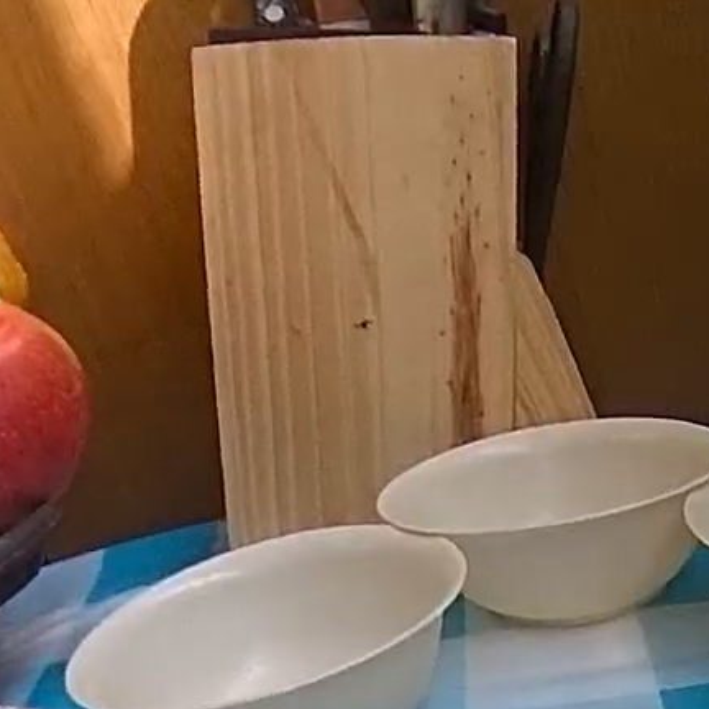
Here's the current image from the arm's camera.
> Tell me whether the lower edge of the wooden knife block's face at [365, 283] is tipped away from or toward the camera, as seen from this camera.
Away
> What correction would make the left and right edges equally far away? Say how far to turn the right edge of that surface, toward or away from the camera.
Turn it away from the camera by 5 deg
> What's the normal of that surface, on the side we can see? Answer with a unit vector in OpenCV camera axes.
x=-0.09, y=0.22, z=-0.97
